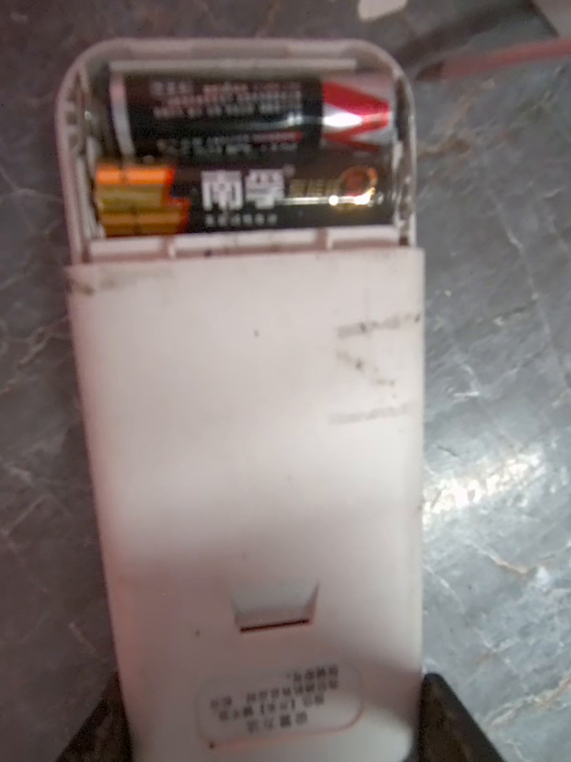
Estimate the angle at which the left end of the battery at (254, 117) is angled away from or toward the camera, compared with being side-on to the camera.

4° toward

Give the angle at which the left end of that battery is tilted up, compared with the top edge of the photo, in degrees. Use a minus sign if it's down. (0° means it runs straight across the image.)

-1

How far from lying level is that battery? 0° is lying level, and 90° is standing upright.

0°

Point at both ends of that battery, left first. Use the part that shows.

(111, 119) and (395, 114)

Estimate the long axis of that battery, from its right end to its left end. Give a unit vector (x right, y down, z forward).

(-0.99, 0.06, -0.11)

